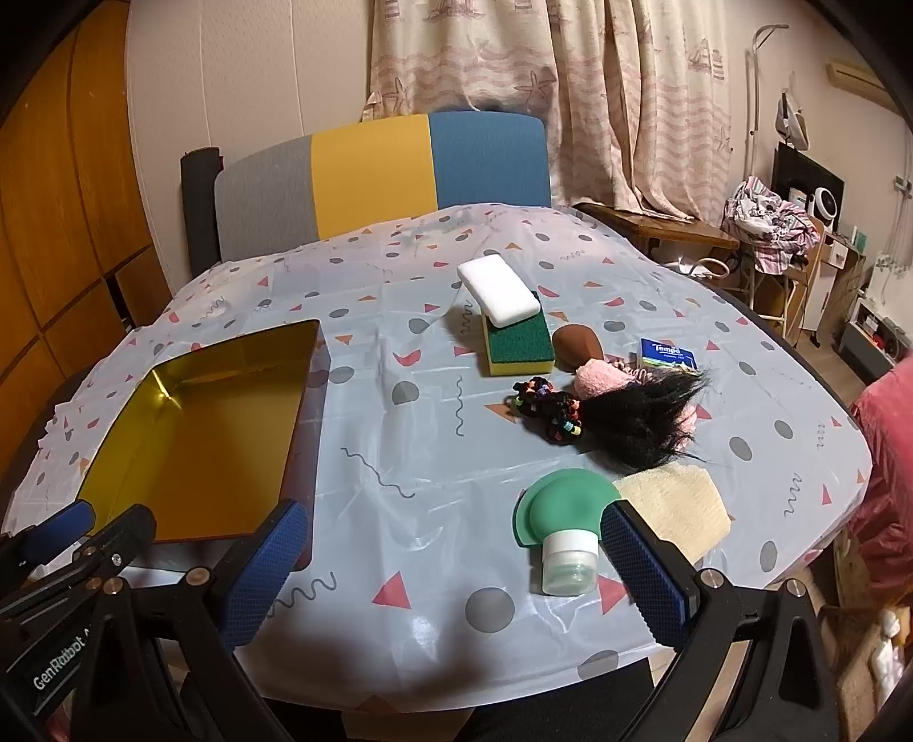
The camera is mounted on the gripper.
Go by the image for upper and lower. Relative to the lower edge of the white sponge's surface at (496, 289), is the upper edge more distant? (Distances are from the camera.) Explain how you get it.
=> Normal (right, down, forward): (-0.02, -0.47, -0.88)
Result: Yep
